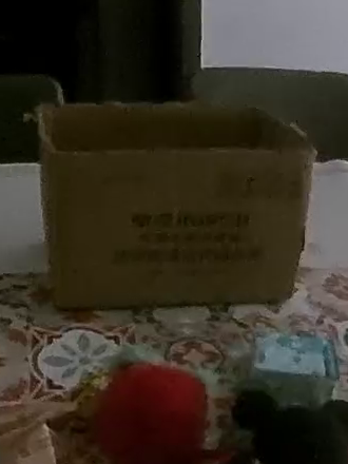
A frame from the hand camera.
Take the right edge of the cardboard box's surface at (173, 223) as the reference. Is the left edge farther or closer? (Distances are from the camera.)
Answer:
closer
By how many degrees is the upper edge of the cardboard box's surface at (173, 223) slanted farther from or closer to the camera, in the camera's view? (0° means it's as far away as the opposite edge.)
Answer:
closer to the camera by 27 degrees
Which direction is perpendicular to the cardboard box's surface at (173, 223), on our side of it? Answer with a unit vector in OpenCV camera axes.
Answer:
(0.19, 0.46, -0.86)
